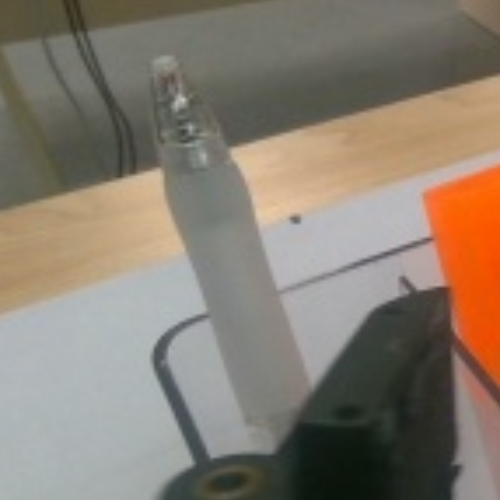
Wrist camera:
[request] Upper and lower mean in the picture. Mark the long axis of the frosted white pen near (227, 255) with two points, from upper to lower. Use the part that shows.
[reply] (162, 57) and (286, 435)
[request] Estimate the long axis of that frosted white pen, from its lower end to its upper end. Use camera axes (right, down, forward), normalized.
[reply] (-0.27, -0.95, -0.13)
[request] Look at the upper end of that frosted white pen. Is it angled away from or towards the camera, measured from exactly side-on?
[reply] Towards
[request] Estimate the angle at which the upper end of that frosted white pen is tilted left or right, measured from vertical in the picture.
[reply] 18° left
